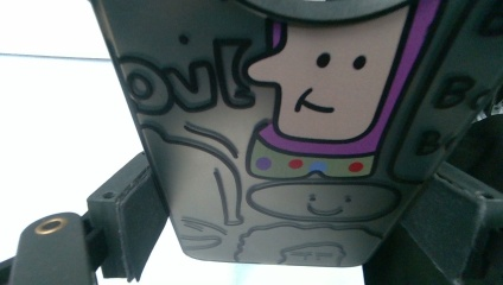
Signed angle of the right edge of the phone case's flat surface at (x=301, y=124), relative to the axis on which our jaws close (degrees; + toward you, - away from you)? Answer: 3
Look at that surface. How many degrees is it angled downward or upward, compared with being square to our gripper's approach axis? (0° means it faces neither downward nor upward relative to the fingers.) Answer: 22 degrees downward.
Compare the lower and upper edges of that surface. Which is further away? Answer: The lower edge.
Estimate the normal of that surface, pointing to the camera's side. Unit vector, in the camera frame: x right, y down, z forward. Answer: x=-0.06, y=0.63, z=-0.77
